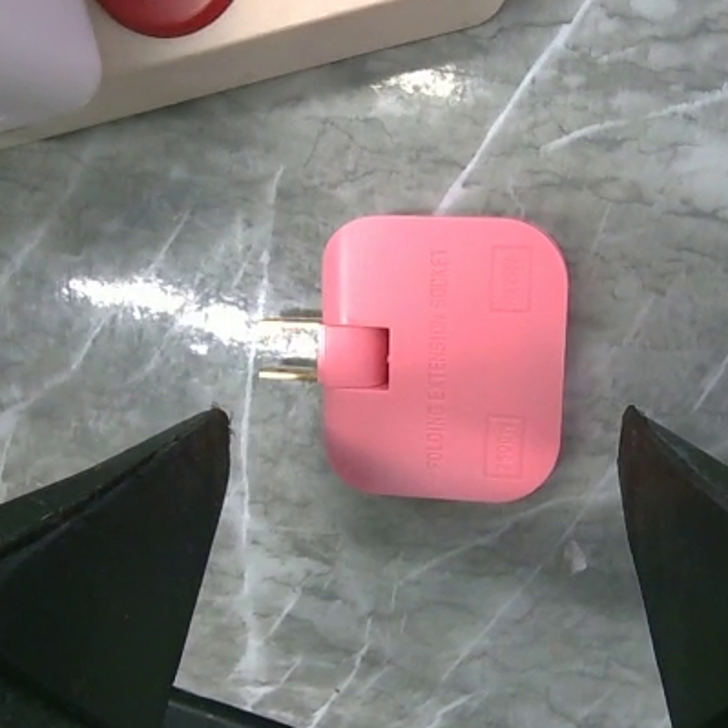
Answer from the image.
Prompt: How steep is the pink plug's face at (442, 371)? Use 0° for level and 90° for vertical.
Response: 1°.

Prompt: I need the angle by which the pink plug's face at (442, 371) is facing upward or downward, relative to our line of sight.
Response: 10° down.

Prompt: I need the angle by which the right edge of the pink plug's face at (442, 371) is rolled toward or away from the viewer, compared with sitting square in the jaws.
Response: 6° toward.

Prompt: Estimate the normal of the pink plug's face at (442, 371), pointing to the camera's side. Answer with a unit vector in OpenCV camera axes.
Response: [-0.23, 0.17, -0.96]

